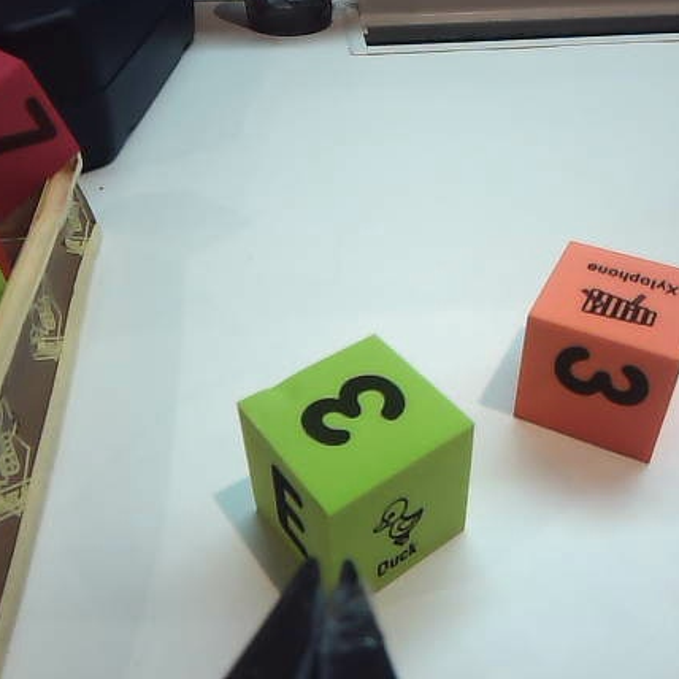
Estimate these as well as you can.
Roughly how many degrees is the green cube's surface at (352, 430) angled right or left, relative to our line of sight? Left by 3°
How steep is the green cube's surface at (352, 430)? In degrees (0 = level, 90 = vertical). 1°
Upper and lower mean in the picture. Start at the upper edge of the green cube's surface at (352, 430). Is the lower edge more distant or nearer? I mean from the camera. Nearer
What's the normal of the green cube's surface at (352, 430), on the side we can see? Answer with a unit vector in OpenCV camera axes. x=-0.05, y=-0.74, z=-0.68
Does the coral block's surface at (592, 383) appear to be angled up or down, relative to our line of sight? Down
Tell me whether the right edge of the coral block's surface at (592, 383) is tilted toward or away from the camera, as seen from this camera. Toward
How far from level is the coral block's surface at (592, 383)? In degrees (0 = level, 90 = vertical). 89°
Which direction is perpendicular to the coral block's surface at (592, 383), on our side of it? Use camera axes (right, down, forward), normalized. x=-0.50, y=0.58, z=-0.64
